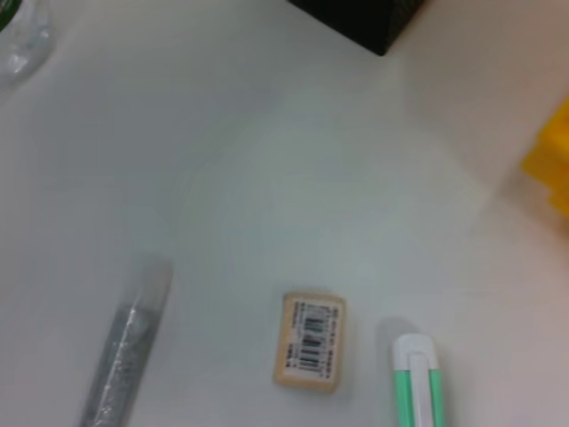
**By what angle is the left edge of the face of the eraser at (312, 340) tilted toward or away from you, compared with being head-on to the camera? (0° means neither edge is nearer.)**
0°

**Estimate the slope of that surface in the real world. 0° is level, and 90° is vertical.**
1°

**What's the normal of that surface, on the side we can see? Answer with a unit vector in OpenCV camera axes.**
[-0.06, -0.26, -0.96]

